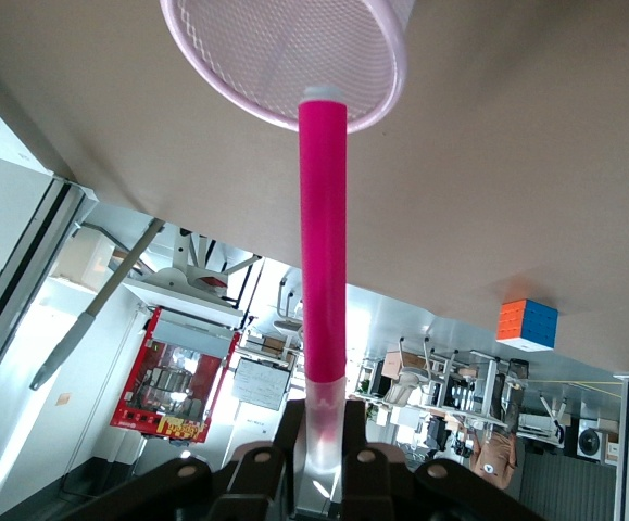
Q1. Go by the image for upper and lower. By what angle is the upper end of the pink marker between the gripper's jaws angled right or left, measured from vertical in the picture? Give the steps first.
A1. Ends: upper column 324, row 88; lower column 324, row 471
Result: 0°

